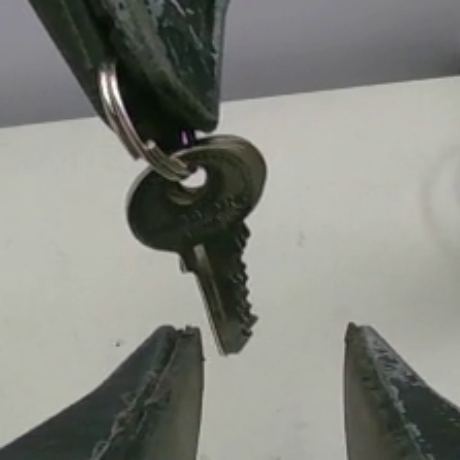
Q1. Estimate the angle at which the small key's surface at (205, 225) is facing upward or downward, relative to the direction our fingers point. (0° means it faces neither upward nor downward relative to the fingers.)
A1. 15° upward.

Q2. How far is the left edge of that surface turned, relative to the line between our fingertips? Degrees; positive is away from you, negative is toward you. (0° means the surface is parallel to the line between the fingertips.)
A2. -25

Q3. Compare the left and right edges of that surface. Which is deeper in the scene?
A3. The right edge.

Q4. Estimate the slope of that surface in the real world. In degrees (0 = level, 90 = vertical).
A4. 83°.

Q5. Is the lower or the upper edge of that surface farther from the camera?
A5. The lower edge.

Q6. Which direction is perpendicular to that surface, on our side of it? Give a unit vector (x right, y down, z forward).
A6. x=0.38, y=0.51, z=-0.78

